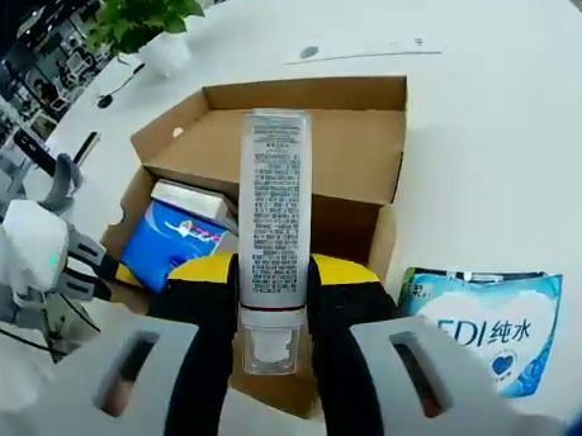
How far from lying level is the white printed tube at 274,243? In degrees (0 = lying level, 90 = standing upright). 30 degrees
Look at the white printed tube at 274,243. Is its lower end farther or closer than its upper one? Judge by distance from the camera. farther
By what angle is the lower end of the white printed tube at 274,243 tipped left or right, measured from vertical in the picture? 1 degree left
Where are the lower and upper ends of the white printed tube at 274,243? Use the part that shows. 270,374 and 276,109
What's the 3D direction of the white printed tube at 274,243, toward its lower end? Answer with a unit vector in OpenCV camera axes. (-0.02, 0.99, 0.12)
